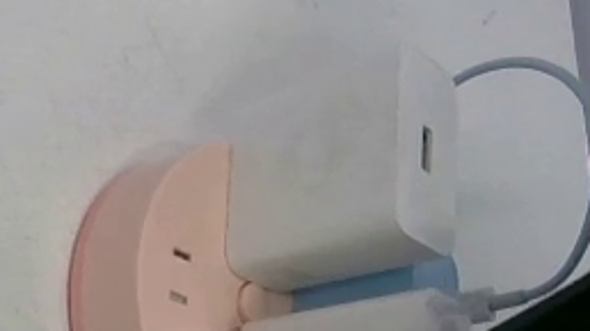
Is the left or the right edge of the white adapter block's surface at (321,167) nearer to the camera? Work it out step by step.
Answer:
Normal (right, down, forward): x=-0.59, y=-0.31, z=-0.75
Result: Right.
